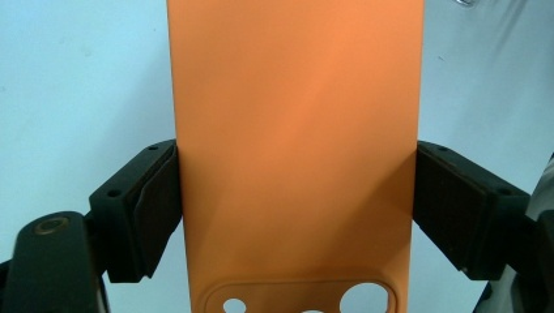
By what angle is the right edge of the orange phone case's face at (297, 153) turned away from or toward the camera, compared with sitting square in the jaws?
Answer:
0 deg.
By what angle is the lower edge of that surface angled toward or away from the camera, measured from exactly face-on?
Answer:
8 deg away from the camera.
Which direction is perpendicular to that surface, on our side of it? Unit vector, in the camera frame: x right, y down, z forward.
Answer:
[0.01, 0.14, -0.99]
